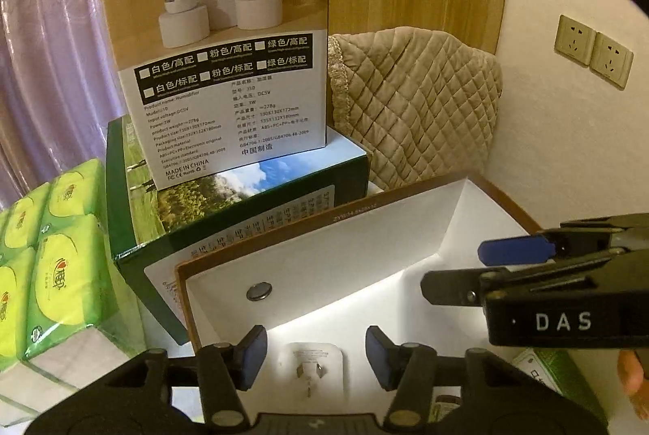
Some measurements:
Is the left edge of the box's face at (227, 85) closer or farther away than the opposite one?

closer

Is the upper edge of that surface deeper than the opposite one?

nope

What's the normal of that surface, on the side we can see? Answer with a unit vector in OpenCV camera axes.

x=0.40, y=0.65, z=-0.65

